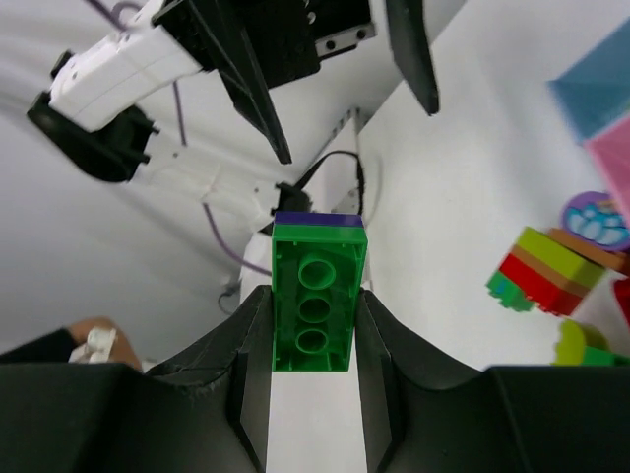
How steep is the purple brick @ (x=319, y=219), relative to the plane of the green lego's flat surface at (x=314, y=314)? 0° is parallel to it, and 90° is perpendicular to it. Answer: 3 degrees.
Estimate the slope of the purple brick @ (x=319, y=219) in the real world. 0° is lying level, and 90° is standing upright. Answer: 62 degrees.
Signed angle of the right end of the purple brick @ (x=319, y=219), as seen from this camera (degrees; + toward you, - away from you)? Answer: -1
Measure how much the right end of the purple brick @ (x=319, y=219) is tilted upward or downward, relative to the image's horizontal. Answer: Down by 2 degrees.
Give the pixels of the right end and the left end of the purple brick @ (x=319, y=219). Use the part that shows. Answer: (x=362, y=221) and (x=275, y=217)
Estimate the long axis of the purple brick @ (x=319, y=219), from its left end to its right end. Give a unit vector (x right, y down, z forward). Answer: x=1.00, y=0.04, z=0.01
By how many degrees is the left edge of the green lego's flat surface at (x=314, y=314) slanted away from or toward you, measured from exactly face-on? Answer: Toward by 3 degrees.
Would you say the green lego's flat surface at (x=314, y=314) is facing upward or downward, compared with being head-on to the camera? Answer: Down.
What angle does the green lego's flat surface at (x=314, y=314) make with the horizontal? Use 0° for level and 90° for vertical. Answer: 77 degrees.
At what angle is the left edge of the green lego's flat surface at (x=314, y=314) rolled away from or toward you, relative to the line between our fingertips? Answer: Toward by 3 degrees.
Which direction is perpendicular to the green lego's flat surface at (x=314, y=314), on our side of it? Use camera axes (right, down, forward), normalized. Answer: x=0.04, y=0.37, z=-0.93
